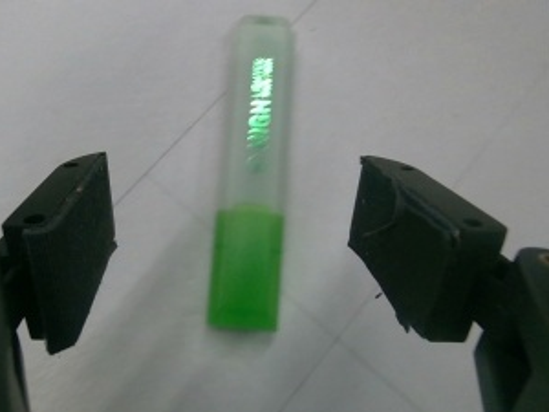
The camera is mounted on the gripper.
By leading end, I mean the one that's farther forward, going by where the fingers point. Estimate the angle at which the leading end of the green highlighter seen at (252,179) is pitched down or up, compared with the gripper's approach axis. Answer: up by 53 deg
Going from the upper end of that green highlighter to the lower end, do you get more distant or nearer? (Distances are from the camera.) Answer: nearer
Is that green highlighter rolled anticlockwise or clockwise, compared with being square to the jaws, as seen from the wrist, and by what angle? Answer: clockwise by 8 deg
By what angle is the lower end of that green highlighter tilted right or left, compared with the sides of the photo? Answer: left by 5 deg
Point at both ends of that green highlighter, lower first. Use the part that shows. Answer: (240,330) and (265,15)
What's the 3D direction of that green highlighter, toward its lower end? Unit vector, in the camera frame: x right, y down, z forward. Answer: (-0.05, 0.93, -0.37)
